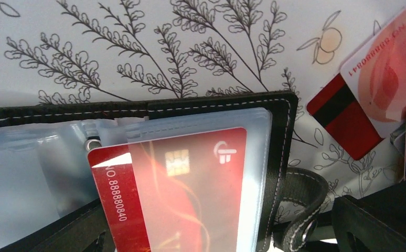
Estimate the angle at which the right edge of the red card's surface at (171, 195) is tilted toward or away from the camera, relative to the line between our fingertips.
away by 21 degrees
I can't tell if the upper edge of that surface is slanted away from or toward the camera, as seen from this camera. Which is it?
toward
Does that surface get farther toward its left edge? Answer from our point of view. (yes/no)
no
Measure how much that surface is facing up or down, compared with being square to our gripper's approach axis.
down by 1 degree
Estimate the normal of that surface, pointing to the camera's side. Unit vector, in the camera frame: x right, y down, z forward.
(0.27, 0.41, -0.87)
